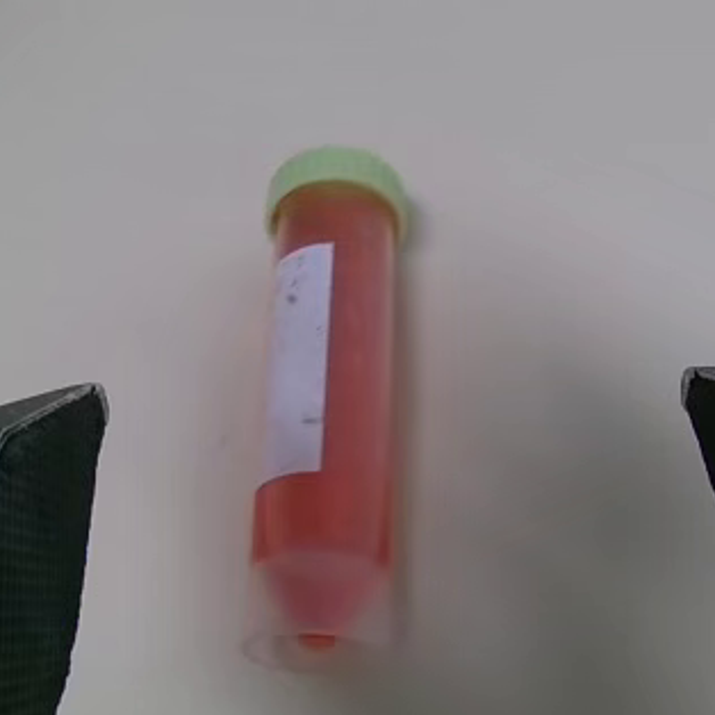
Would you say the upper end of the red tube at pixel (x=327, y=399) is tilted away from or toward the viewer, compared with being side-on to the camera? Away from the viewer.
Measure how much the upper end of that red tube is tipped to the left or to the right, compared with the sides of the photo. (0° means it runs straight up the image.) 3° to the right.
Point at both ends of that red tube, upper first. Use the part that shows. (x=342, y=149) and (x=313, y=650)
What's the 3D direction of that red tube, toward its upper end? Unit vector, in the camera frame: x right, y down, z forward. (0.04, -0.86, 0.51)
